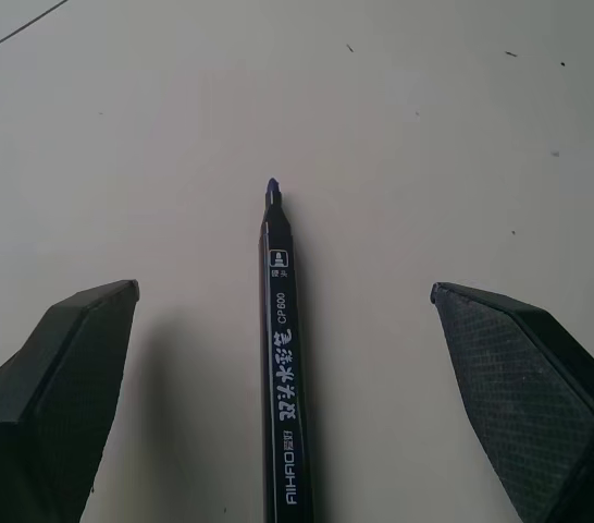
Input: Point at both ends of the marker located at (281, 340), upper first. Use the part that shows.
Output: (272, 179) and (292, 522)
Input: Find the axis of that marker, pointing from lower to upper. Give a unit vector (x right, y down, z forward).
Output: [-0.07, -0.87, 0.49]
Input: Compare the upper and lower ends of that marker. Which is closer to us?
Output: Lower.
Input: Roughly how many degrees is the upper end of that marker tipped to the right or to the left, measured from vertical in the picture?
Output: 3 degrees left.
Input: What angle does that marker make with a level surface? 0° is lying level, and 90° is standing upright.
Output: 0 degrees.
